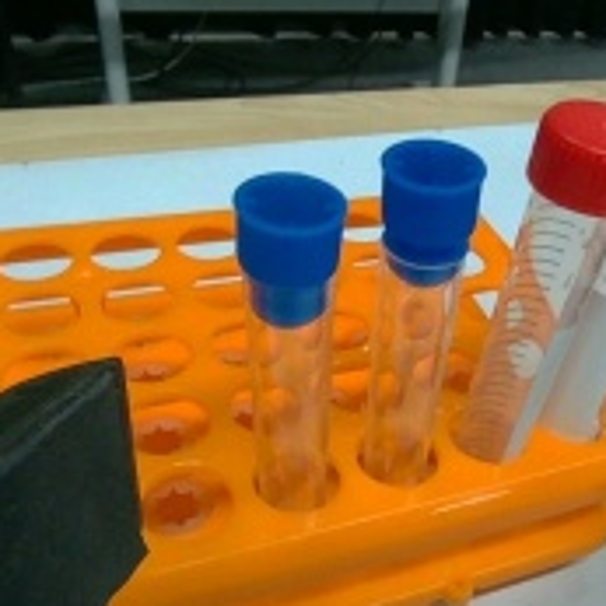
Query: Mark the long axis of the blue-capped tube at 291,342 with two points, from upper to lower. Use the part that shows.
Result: 288,173 and 294,510
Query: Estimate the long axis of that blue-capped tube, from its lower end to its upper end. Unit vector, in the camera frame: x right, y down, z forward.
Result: [0.00, -0.74, -0.68]
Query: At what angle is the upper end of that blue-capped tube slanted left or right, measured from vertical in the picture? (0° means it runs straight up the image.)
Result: Left by 1 degree
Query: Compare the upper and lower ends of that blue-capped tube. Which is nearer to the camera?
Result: Upper
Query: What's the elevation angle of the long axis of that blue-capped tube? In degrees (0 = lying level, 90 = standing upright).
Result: 84 degrees
